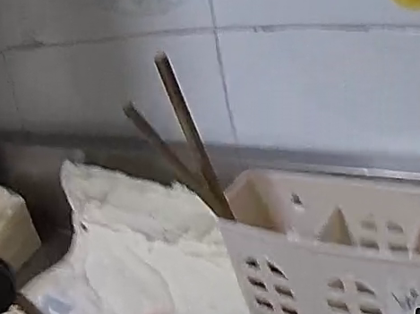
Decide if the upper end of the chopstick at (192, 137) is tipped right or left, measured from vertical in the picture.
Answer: left
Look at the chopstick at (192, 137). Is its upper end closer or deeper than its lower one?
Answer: closer
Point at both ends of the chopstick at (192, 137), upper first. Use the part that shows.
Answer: (158, 52) and (230, 220)
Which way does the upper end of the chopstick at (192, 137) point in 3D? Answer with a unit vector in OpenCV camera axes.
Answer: x=-0.39, y=-0.86, z=-0.32
